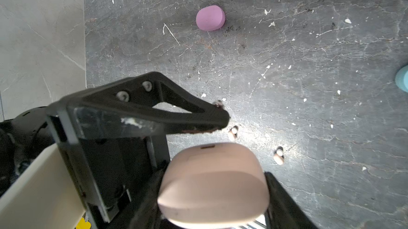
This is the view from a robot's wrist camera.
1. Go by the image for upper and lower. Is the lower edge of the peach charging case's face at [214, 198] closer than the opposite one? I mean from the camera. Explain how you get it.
Normal (right, down, forward): (-0.09, 0.22, -0.97)
Result: No
